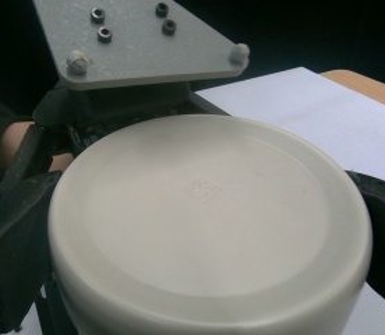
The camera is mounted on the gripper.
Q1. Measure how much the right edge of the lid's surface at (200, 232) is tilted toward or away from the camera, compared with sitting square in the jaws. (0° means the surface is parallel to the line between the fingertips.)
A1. toward by 1 degree

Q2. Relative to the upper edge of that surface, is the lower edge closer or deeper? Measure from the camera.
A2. closer

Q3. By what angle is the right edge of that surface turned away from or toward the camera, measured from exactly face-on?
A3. away by 4 degrees

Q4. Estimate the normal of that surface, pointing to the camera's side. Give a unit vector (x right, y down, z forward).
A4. x=0.04, y=-0.76, z=-0.65

